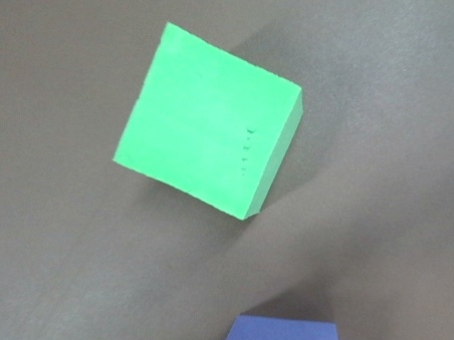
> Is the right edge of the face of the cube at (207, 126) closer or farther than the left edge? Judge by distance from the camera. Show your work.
Normal (right, down, forward): x=-0.21, y=-0.04, z=-0.98
Result: closer
